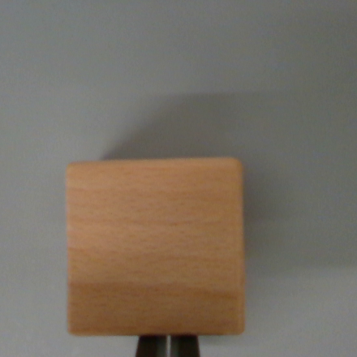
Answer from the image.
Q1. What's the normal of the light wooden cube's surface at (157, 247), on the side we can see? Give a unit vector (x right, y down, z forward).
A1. [0.00, 0.05, -1.00]

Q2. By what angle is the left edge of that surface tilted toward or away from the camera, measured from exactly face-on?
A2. 3° away

